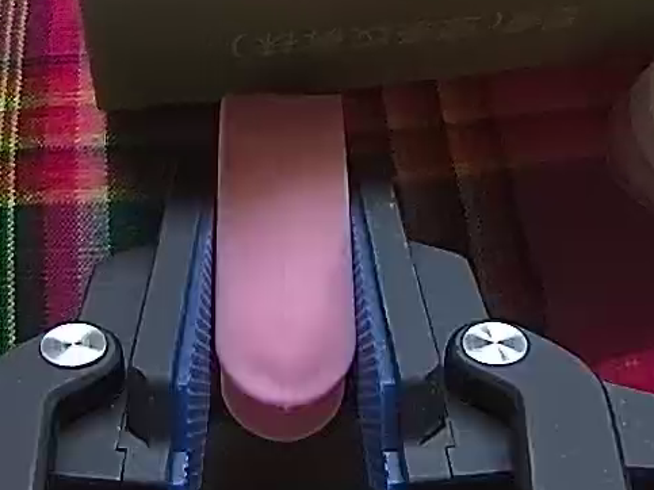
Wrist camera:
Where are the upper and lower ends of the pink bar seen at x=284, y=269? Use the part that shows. x=281, y=95 and x=286, y=441
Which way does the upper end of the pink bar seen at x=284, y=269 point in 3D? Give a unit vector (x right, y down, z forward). (-0.04, -0.88, 0.46)
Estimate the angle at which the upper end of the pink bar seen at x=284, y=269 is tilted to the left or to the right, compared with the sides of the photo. 1° left.
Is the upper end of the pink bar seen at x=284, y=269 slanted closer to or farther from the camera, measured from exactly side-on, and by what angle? 27° farther.
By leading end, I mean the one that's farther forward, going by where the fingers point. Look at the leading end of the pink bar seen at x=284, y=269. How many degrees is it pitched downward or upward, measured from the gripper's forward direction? 28° up.
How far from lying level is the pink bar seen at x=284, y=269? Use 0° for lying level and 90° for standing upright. 8°.
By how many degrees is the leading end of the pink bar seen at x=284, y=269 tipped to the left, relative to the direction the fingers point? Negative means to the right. 0
